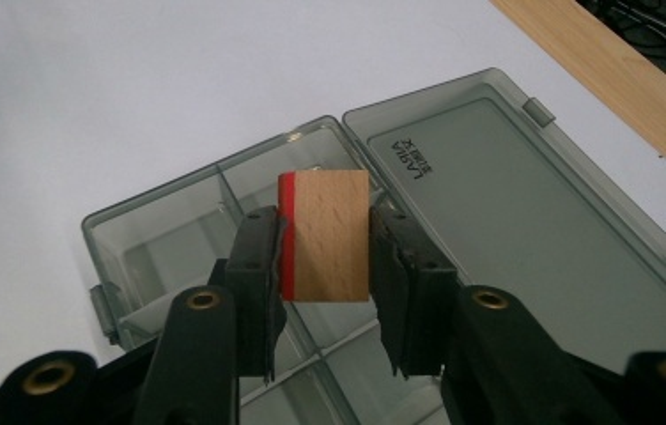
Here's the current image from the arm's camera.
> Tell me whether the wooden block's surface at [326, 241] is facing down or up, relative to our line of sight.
down
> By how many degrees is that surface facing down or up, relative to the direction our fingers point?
13° up
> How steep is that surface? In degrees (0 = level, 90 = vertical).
30°
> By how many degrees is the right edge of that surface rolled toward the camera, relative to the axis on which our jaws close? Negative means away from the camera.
0
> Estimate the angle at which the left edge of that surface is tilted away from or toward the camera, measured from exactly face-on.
6° toward the camera
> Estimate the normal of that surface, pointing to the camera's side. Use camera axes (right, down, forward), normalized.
[0.12, 0.08, -0.99]
